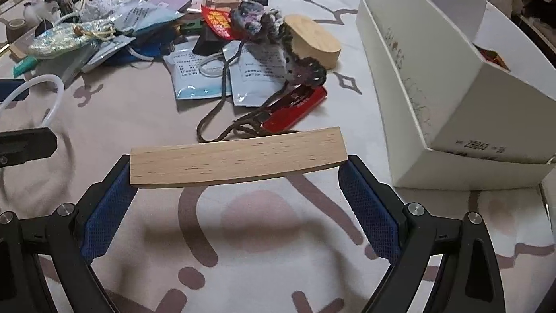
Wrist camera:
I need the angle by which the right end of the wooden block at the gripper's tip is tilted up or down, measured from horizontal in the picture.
7° up.

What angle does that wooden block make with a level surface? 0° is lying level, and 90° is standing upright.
4°.

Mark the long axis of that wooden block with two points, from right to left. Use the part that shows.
[345, 143] and [129, 170]

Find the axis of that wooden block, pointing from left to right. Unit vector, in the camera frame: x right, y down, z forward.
[0.97, -0.15, 0.20]

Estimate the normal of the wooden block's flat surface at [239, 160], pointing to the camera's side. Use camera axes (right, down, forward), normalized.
[0.15, -0.30, -0.94]

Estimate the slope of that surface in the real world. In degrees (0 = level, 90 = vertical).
17°.

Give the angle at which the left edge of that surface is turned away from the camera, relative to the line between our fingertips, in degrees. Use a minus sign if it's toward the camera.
-1

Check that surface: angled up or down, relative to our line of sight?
Up.

